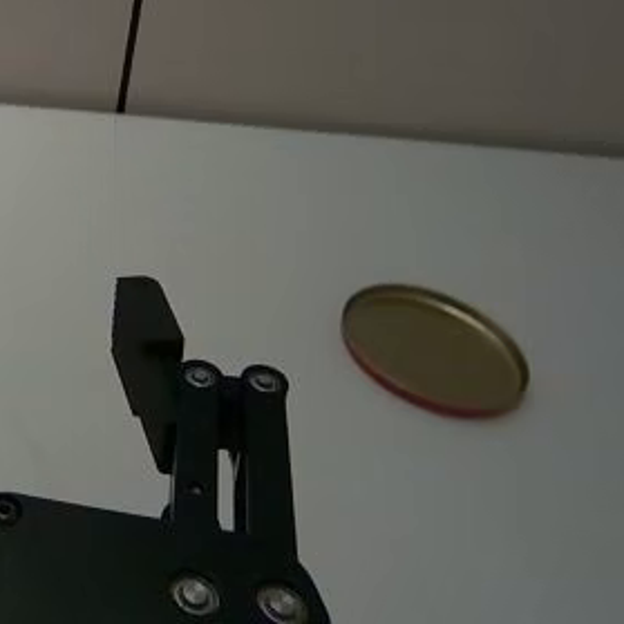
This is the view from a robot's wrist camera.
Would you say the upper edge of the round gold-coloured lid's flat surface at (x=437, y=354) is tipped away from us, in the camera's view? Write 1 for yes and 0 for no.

1

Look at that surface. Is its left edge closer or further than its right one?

closer

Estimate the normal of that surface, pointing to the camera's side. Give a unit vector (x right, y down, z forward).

(0.31, -0.62, -0.72)

